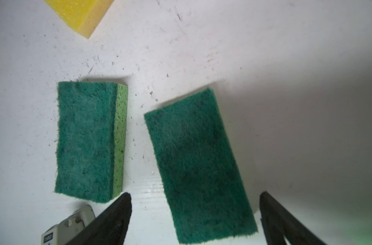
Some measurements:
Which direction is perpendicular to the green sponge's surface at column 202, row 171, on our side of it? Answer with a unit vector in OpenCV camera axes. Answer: x=-0.29, y=-0.04, z=-0.96
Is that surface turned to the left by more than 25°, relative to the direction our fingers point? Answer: No.
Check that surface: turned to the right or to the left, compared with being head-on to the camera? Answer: To the left.
